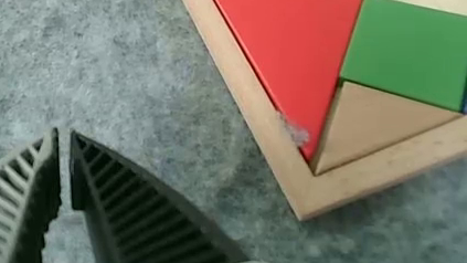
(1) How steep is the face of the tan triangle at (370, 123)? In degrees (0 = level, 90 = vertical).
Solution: 2°
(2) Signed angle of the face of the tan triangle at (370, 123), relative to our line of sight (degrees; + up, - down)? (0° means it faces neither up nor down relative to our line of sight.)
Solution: 20
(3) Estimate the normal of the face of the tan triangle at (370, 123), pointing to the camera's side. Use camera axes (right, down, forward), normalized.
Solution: (-0.06, -0.32, -0.95)
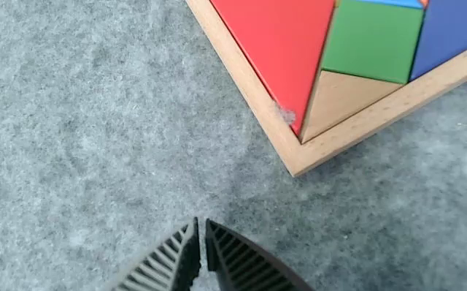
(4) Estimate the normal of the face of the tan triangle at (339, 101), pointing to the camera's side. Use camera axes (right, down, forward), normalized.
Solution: (-0.20, -0.28, -0.94)
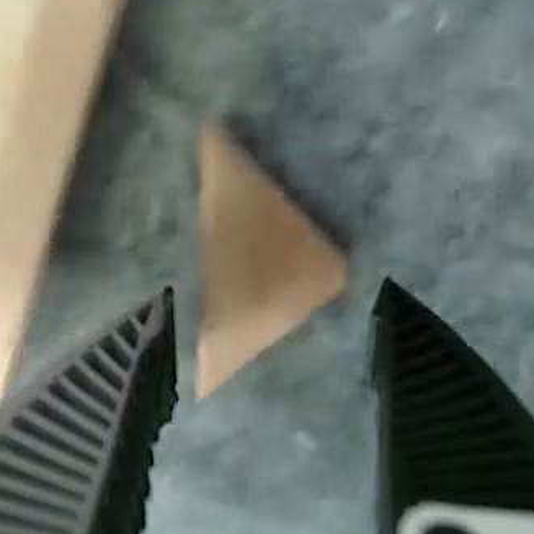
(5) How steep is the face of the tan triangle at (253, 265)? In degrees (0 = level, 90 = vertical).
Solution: 1°
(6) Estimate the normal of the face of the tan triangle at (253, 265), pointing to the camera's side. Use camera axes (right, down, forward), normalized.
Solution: (-0.03, 0.40, -0.91)
